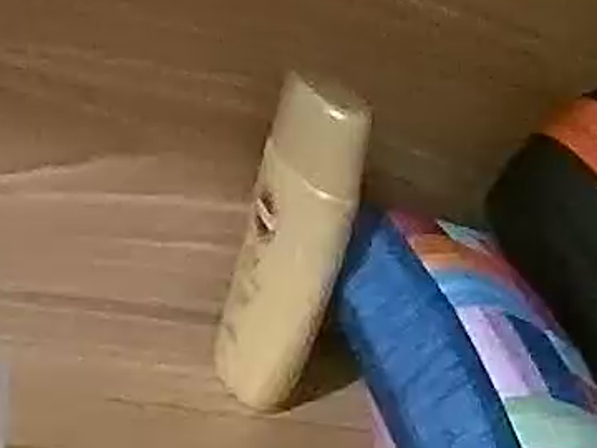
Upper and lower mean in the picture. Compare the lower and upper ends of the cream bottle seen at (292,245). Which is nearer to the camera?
upper
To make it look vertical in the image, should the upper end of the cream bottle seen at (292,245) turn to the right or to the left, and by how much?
turn it left by 14°
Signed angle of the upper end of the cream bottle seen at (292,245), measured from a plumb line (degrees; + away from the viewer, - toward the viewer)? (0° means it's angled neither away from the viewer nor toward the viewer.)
0
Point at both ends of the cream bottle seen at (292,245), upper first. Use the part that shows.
(326,81) and (245,405)
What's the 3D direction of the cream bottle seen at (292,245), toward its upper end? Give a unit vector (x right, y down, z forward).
[0.27, -0.88, -0.39]
